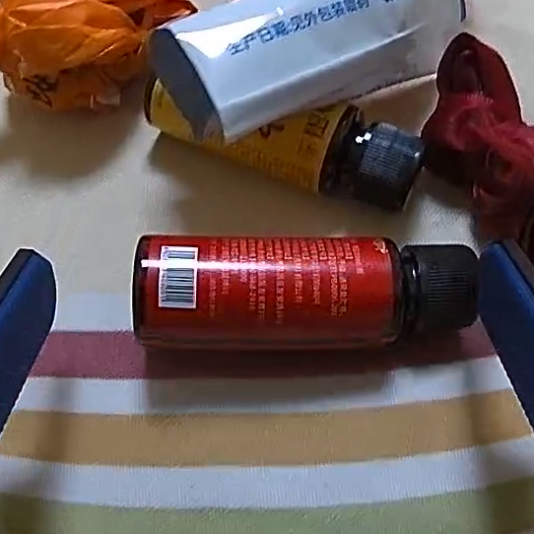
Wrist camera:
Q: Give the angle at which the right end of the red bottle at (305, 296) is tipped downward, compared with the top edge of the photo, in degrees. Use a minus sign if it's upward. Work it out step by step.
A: Ends: right (478, 289); left (131, 291)
Result: 0
